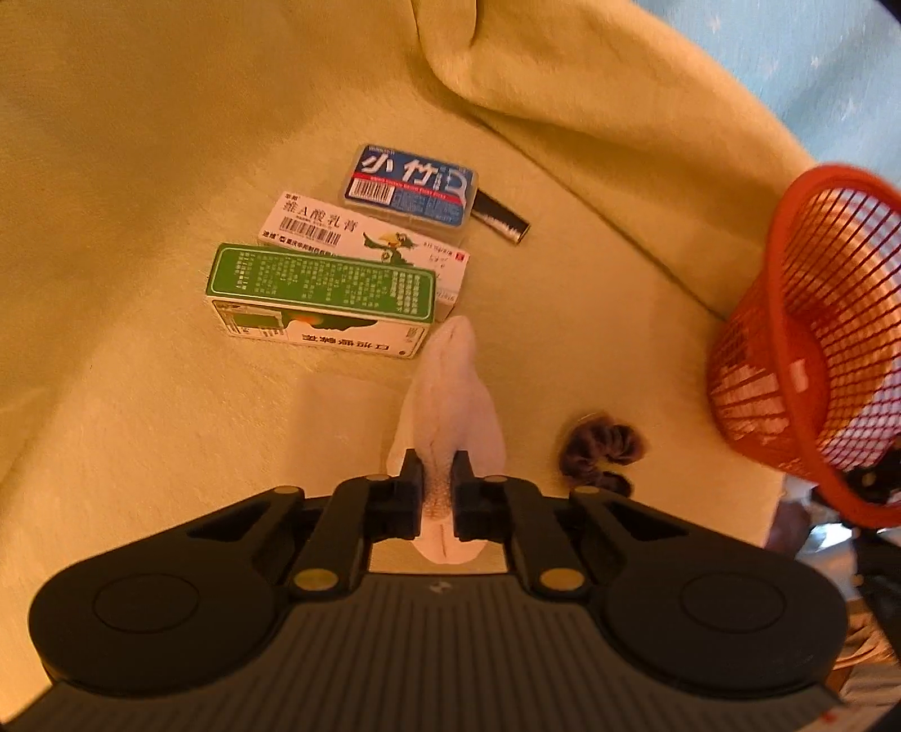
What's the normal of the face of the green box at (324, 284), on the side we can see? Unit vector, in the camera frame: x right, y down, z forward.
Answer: [0.32, -0.19, -0.93]
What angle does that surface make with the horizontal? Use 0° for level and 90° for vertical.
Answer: 5°.
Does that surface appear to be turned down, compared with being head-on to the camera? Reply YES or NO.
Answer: NO
